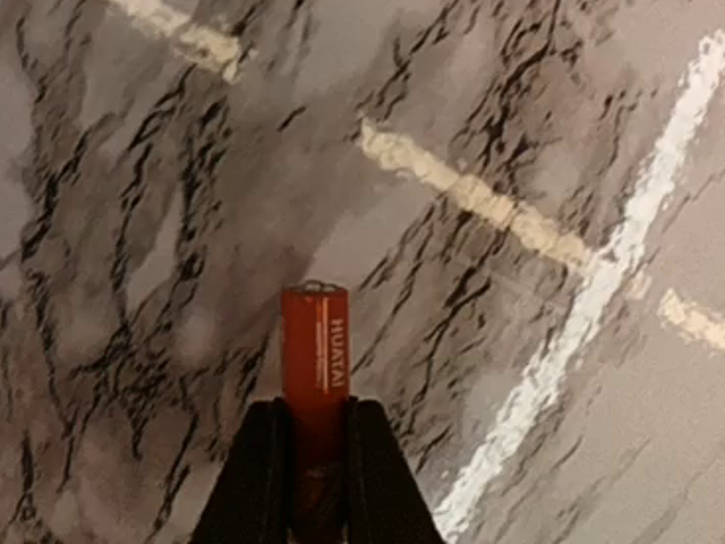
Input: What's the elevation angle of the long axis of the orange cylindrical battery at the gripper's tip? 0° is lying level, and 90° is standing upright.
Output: 13°
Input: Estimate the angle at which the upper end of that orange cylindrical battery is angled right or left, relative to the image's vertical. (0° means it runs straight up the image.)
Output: 2° left
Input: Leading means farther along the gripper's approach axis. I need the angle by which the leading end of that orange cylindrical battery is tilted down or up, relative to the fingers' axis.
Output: 52° up
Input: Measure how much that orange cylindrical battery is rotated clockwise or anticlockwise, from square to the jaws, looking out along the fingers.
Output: 1° anticlockwise
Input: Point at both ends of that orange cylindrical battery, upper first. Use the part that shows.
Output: (313, 282) and (320, 543)
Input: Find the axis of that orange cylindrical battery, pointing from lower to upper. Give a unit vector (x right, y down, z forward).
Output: (-0.03, -1.00, -0.03)
